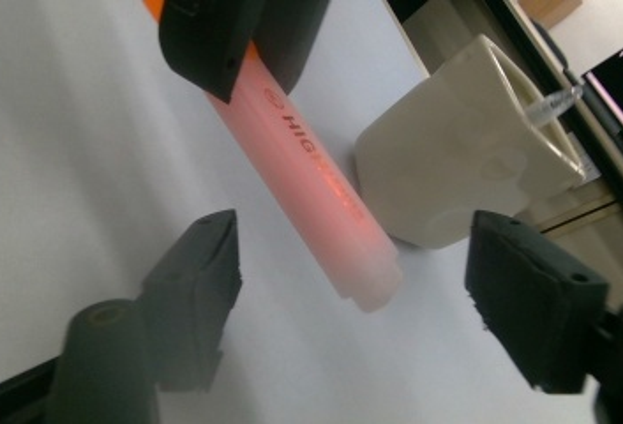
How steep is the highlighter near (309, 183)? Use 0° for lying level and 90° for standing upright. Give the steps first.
Ends: upper (226, 59); lower (388, 302)
Axis, lower to upper (right, down, forward): x=-0.55, y=-0.83, z=0.10
Up: x=0.62, y=-0.45, z=-0.64
Result: 2 deg.

